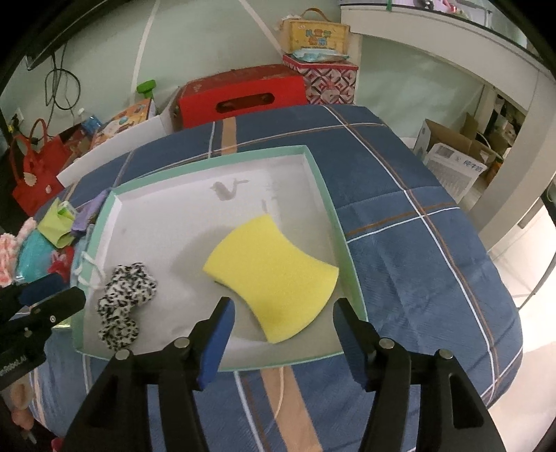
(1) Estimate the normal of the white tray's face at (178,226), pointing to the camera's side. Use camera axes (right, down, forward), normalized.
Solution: (-0.07, -0.58, -0.81)
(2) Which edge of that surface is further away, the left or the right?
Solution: left
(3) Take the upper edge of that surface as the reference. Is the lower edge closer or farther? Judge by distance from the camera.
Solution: closer
